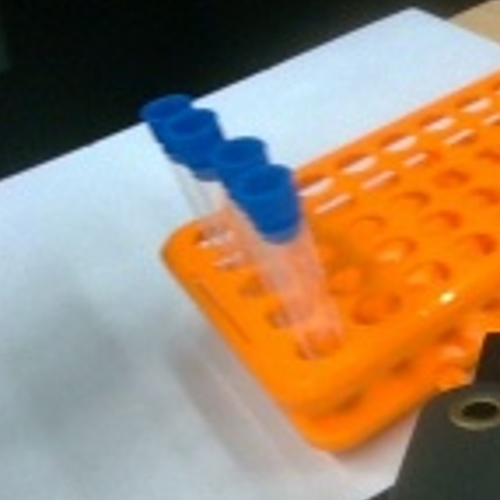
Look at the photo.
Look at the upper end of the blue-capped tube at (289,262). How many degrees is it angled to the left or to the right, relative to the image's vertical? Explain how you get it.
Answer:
Ends: upper (255,167); lower (323,354)
Result: 20 deg to the left
